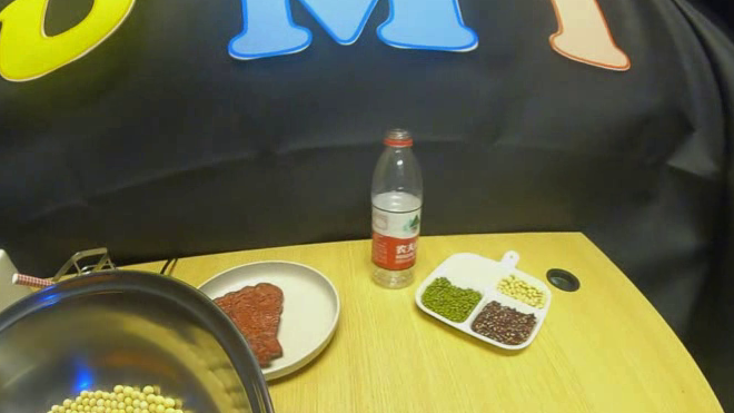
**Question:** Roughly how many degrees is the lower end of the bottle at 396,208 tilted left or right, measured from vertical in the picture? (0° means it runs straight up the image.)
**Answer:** 3° left.

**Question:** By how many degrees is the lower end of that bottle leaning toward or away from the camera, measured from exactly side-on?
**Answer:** 14° away from the camera.

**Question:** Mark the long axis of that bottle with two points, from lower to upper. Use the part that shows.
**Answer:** 389,287 and 399,128

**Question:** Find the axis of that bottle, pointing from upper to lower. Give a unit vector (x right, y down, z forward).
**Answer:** (-0.03, 0.97, 0.23)

